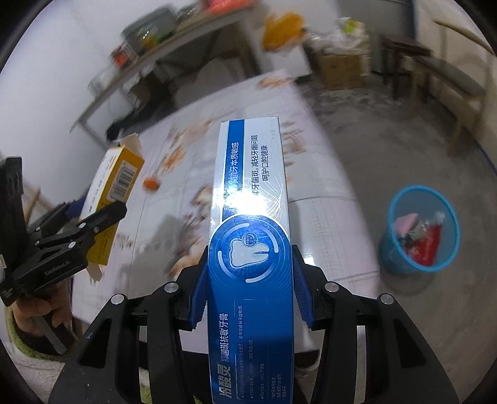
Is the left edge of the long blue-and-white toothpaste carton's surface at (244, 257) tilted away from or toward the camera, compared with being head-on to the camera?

Away.

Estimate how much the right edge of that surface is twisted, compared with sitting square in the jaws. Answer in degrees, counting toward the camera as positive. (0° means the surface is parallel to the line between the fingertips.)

7

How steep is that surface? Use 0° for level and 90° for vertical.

16°.

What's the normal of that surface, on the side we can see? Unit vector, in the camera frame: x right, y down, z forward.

[-0.14, -0.41, -0.90]

